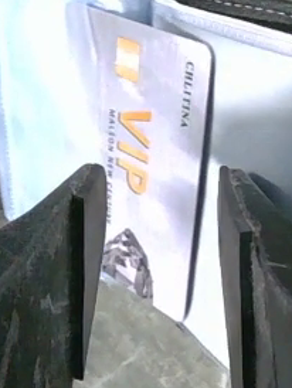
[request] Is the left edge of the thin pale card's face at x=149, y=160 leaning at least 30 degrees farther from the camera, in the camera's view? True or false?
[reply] true
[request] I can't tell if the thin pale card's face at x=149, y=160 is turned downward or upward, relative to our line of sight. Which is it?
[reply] down
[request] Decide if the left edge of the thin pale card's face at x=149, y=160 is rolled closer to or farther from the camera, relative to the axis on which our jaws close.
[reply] farther
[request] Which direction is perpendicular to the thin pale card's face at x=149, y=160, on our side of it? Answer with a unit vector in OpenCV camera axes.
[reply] (-0.71, 0.32, -0.62)
